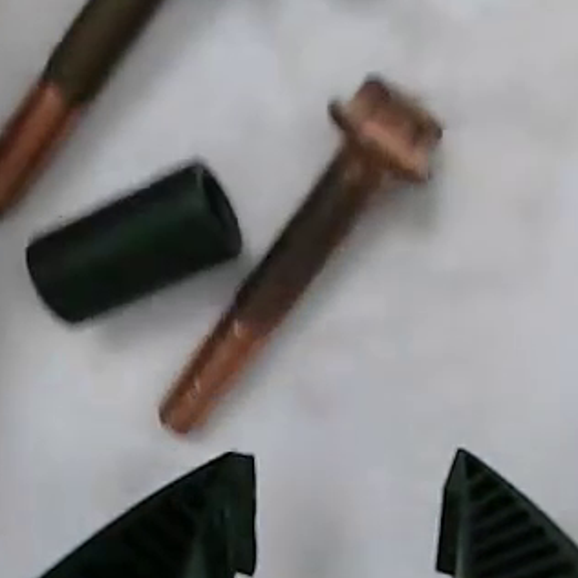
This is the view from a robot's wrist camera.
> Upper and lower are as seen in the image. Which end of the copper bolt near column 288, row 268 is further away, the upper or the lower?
the lower end
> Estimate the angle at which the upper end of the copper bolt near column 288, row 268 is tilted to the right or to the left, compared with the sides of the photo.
to the right by 36°
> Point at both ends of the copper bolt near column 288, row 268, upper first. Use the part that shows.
column 411, row 97 and column 170, row 430
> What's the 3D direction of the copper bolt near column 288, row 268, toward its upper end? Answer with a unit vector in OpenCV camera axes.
(0.57, -0.77, -0.30)
